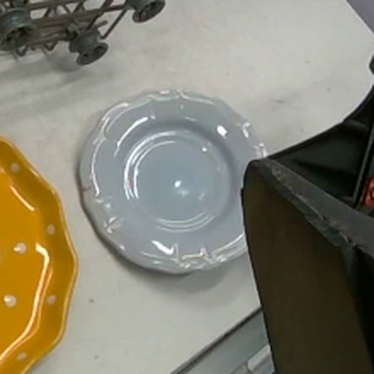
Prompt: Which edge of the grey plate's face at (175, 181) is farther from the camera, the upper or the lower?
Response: Upper.

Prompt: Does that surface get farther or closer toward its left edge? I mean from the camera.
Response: Closer.

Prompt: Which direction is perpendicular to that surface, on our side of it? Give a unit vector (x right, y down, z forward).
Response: [0.40, -0.39, -0.83]

